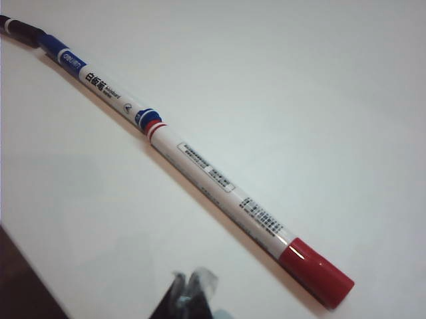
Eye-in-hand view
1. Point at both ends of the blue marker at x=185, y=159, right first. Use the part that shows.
x=345, y=298 and x=8, y=6
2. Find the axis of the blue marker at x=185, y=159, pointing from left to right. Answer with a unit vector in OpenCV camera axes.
x=0.69, y=0.57, z=-0.45
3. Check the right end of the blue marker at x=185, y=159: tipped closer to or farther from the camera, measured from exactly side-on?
Closer to the camera.
